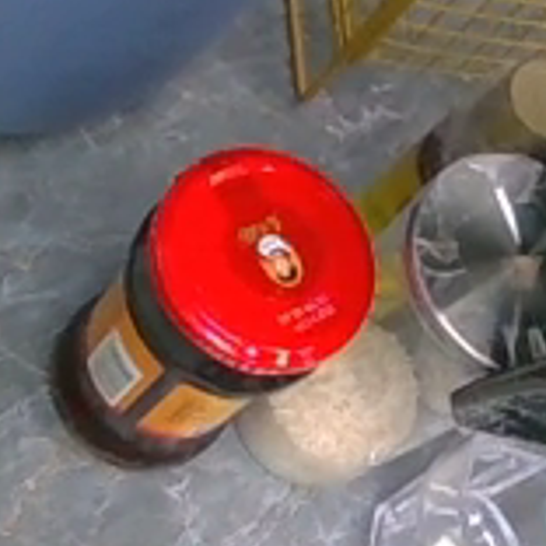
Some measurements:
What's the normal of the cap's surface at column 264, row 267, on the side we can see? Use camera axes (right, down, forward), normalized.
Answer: (0.32, -0.36, -0.87)
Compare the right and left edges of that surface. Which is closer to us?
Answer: Left.
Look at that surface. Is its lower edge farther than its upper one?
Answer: No.
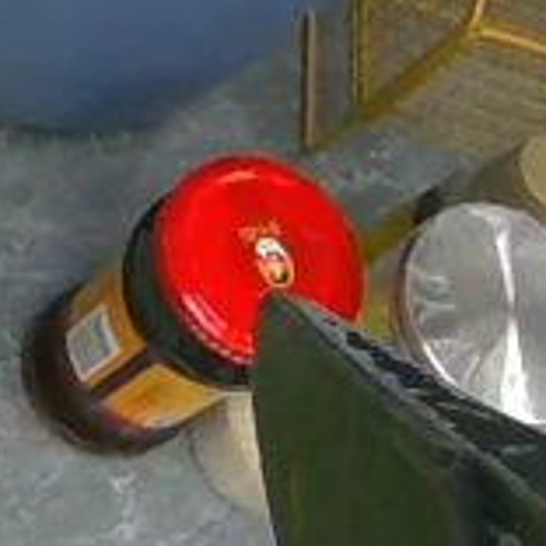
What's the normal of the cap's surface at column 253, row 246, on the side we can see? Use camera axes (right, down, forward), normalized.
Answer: (0.45, -0.34, -0.82)
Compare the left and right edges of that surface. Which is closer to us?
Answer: Left.
